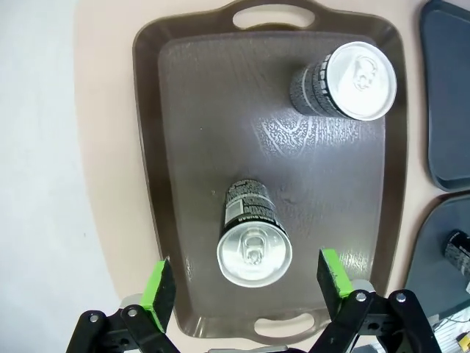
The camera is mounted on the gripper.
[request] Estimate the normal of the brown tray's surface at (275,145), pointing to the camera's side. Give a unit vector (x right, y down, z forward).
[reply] (0.00, 0.25, -0.97)
